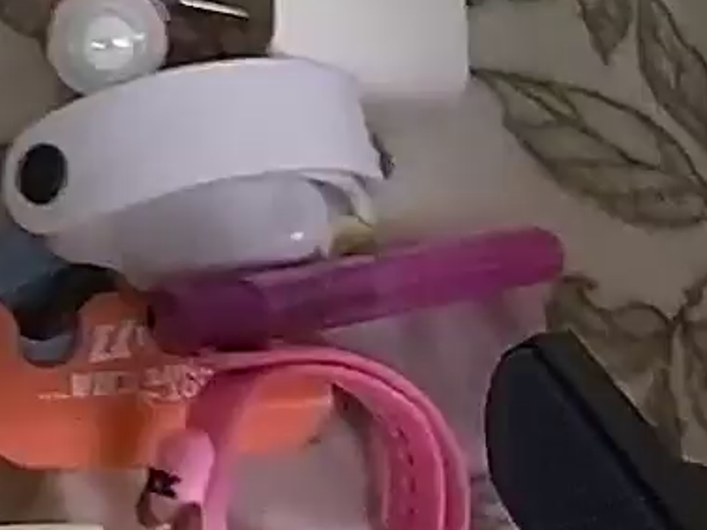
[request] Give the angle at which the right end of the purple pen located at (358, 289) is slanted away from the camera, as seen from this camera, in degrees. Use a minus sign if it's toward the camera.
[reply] 30
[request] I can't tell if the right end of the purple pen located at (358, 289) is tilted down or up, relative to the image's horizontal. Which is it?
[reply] Up.
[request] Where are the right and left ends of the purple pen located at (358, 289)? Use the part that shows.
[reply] (561, 247) and (153, 323)
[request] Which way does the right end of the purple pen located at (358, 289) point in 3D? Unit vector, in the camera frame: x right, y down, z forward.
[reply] x=0.87, y=-0.14, z=0.48
